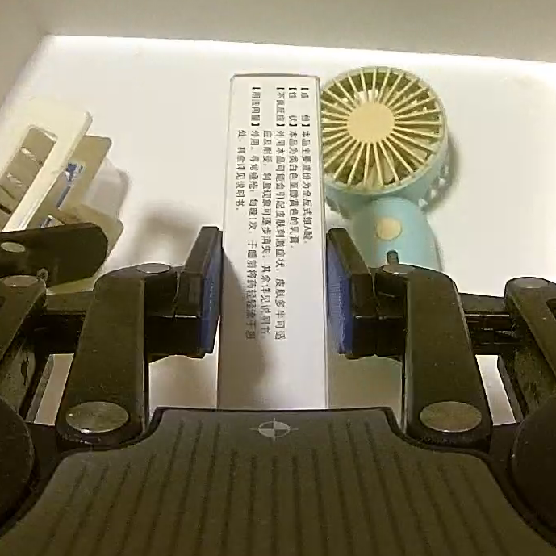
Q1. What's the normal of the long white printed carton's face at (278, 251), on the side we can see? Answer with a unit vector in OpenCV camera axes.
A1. [-0.03, -0.34, -0.94]

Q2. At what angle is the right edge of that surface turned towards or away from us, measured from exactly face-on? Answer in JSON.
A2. {"direction": "towards", "degrees": 2}

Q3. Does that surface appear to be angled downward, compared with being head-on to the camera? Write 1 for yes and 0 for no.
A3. 0

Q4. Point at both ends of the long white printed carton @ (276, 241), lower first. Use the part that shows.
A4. (277, 408) and (274, 73)

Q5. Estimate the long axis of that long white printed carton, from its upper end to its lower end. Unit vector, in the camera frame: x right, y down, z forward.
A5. [0.01, 0.94, -0.34]

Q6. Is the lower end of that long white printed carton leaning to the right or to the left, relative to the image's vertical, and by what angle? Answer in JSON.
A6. {"direction": "right", "degrees": 1}

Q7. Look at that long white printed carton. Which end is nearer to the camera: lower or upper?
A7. Lower.

